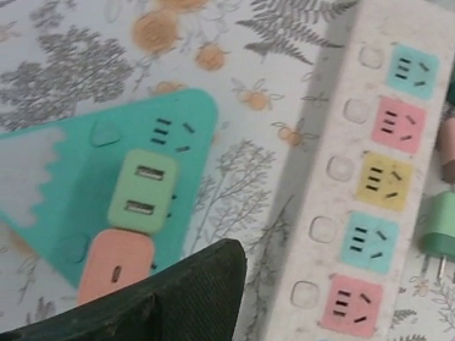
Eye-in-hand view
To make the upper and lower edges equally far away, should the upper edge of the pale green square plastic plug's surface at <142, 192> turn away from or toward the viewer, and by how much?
Turn it toward the viewer by 7°.

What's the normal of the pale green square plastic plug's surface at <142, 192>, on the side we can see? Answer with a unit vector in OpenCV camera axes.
x=0.12, y=-0.17, z=-0.98

